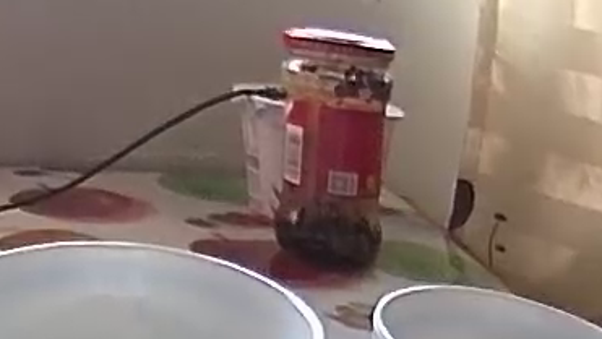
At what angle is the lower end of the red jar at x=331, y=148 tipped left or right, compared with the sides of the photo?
4 degrees left

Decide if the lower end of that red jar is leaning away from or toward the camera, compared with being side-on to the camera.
away from the camera

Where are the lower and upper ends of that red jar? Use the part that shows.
x=321, y=266 and x=336, y=29

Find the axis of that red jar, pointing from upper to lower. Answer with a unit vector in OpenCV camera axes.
x=-0.10, y=0.98, z=0.17

